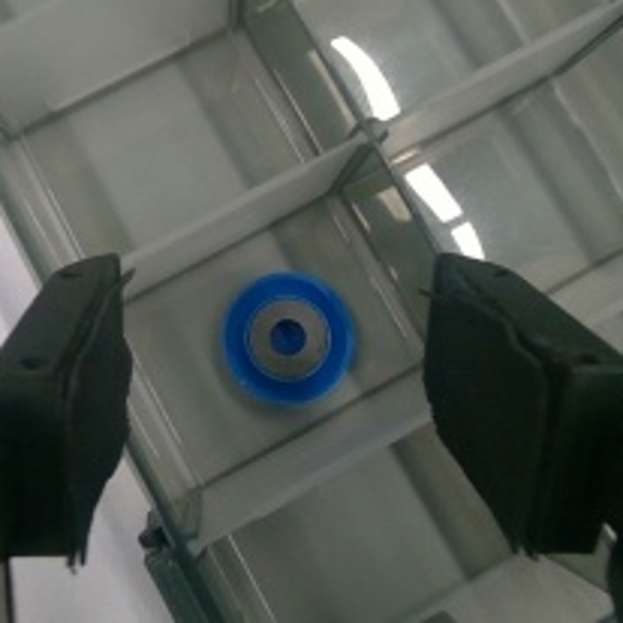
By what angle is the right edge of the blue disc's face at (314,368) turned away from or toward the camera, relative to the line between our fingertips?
2° away from the camera
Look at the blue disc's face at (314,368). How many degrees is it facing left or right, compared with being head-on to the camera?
10° right
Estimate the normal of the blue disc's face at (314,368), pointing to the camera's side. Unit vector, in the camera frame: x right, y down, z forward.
[0.17, -0.06, -0.98]
